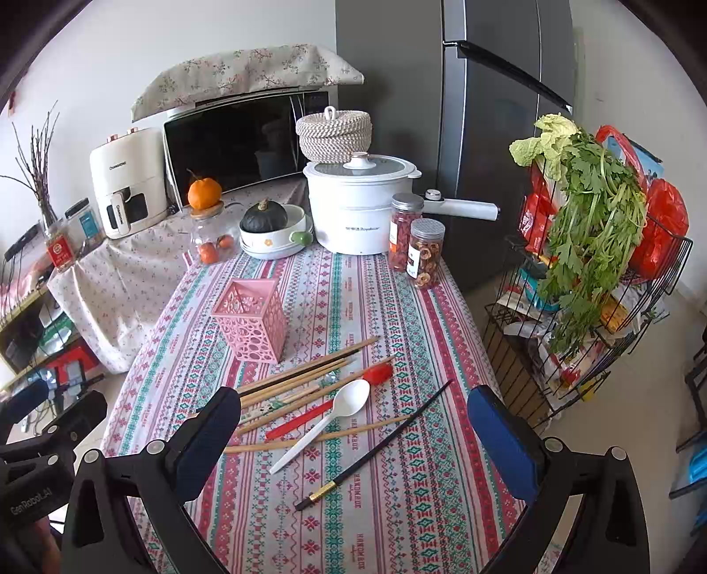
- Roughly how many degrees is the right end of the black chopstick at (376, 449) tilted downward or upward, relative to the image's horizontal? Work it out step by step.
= Ends: right (451, 380); left (295, 509)
Result: Upward by 40°
